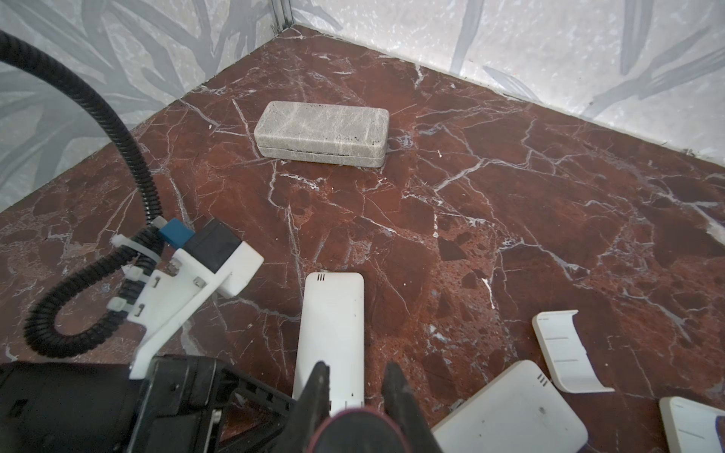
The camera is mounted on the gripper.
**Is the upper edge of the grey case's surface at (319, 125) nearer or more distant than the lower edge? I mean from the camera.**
More distant.

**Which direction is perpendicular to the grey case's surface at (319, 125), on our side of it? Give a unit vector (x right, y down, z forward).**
x=-0.02, y=-0.52, z=-0.85

